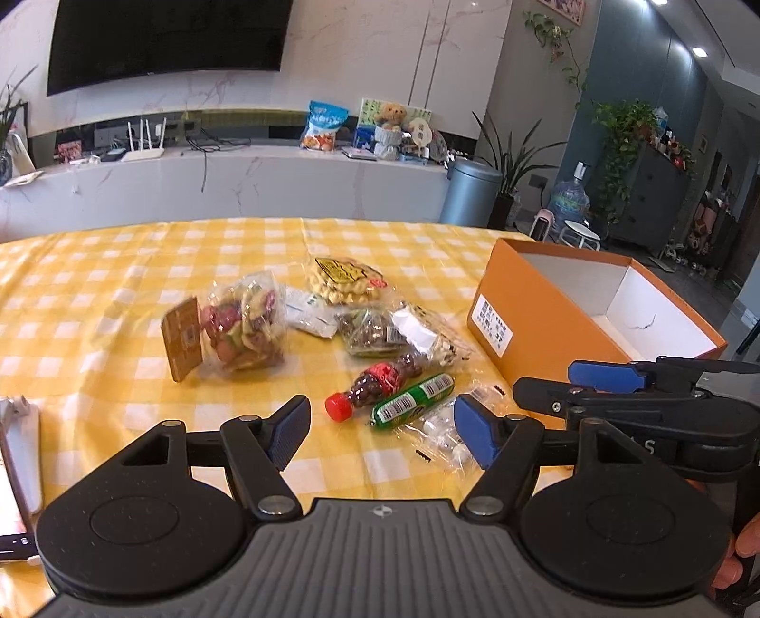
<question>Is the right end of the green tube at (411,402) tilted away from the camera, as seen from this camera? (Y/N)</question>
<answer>Y</answer>
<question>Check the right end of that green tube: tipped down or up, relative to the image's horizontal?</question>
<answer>Up.</answer>
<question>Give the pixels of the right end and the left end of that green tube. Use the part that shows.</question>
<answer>(453,378) and (369,424)</answer>
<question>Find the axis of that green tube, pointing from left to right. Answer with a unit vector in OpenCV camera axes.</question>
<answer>[0.79, -0.27, 0.55]</answer>
